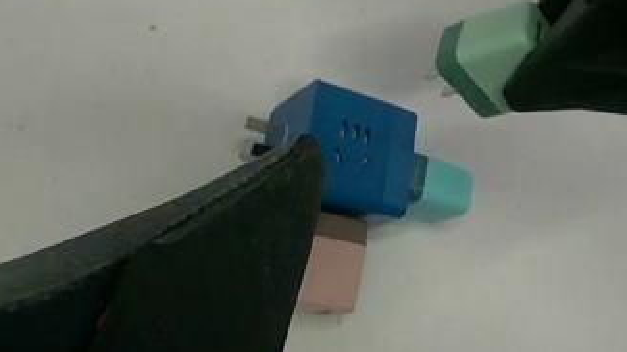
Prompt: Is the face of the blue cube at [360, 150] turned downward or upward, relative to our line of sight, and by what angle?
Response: upward by 16 deg

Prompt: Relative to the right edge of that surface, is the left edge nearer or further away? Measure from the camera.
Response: nearer

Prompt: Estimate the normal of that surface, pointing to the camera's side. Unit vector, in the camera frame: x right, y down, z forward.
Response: (0.42, -0.22, -0.88)

